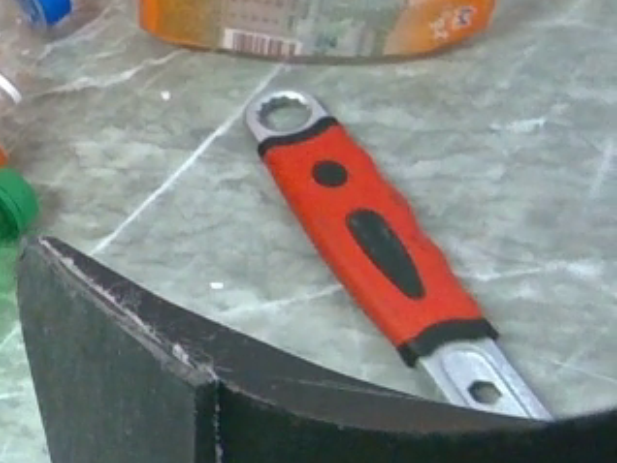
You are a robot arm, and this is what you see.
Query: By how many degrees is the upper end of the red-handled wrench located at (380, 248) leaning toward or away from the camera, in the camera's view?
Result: 27° away from the camera
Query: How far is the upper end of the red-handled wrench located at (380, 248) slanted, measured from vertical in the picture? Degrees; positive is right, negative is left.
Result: -36
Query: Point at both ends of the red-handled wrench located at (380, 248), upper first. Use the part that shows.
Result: (267, 92) and (514, 432)
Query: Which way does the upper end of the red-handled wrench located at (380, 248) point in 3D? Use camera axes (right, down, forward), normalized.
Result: [-0.43, -0.77, 0.47]
